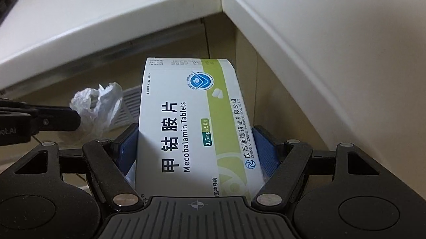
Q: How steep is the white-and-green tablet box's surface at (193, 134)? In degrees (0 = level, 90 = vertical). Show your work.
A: Normal (right, down, forward): x=0.07, y=-0.60, z=-0.80
Up: x=-0.09, y=-0.56, z=-0.83
Result: 10°
